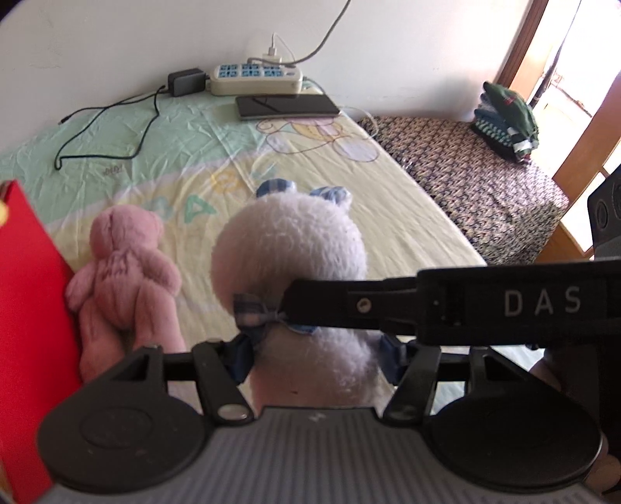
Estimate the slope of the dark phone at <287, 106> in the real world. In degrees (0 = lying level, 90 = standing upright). 0 degrees
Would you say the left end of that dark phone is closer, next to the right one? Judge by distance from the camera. yes
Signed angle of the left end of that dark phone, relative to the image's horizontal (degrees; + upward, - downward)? -1
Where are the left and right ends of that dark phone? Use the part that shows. <235, 108> and <340, 106>
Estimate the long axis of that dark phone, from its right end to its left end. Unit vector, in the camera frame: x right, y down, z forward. [-0.94, 0.16, -0.29]
